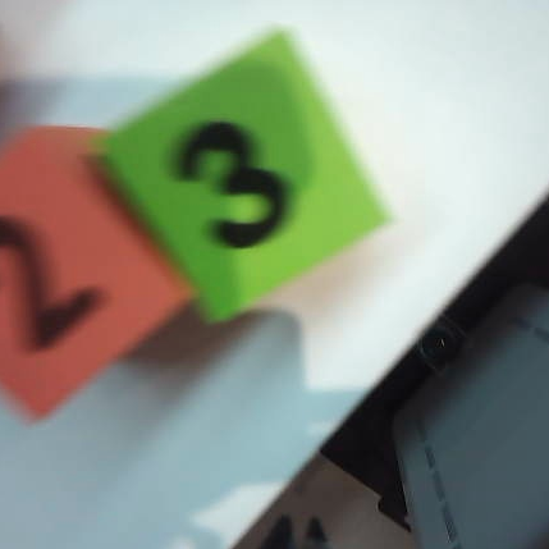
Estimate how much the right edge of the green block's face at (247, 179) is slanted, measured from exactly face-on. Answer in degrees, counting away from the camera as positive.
-3

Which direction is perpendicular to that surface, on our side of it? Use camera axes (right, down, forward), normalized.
x=-0.01, y=0.20, z=-0.98

